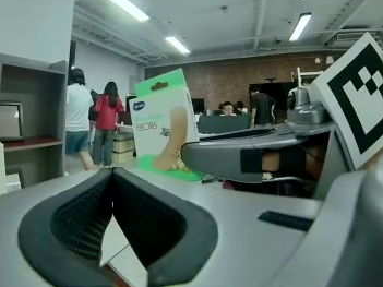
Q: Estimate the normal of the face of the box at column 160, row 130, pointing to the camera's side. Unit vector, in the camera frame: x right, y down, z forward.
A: x=-0.13, y=0.09, z=-0.99
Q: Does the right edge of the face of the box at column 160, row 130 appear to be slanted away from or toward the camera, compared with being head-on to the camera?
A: toward the camera
